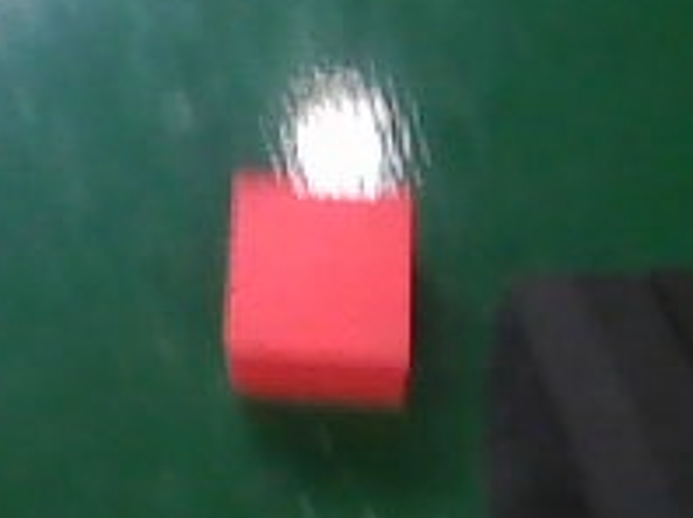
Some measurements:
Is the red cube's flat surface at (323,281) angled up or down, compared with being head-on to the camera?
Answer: Up.
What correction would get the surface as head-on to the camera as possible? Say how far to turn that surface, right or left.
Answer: Turn it 1 degree right.
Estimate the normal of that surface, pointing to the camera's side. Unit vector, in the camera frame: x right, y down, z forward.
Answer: [0.00, -0.36, -0.93]
